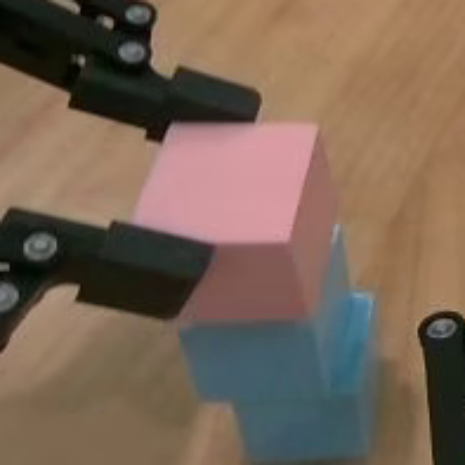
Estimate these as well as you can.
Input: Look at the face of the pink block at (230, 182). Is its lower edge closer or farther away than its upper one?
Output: closer
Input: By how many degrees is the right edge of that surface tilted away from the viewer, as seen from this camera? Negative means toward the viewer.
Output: -15
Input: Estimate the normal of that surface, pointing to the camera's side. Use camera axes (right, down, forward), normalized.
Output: x=-0.22, y=-0.55, z=-0.81
